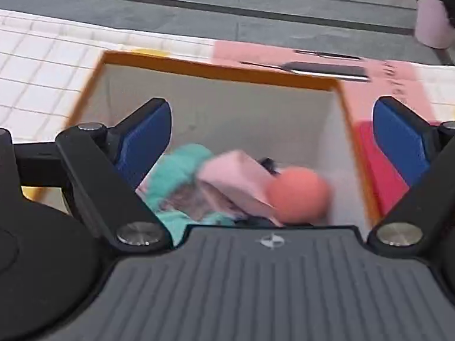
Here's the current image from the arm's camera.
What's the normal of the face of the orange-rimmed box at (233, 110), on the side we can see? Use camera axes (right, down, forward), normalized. (-0.04, 0.71, -0.70)
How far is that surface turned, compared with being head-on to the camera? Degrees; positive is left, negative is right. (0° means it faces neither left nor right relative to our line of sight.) 2
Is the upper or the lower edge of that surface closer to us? Upper.
